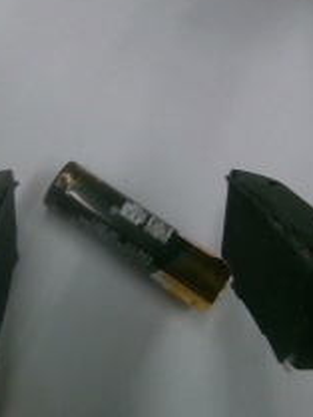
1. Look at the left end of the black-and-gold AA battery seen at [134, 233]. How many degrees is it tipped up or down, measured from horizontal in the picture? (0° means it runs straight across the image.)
up by 35 deg
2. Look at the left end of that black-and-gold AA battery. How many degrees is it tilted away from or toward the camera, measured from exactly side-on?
toward by 2 deg
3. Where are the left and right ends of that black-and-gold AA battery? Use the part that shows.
[55, 178] and [219, 292]
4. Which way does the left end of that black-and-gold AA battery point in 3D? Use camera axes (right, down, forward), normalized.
[-0.82, -0.57, -0.04]
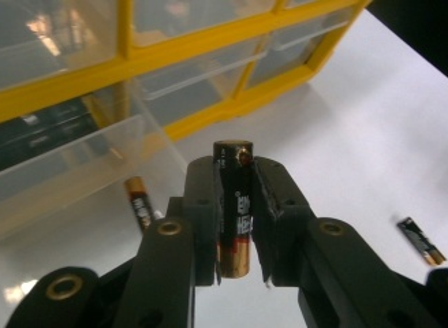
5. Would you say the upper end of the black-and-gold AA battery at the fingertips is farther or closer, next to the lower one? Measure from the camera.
closer
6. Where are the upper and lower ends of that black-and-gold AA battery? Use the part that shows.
[236, 141] and [236, 277]
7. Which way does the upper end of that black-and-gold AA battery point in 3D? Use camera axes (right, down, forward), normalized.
[-0.01, -0.99, -0.15]
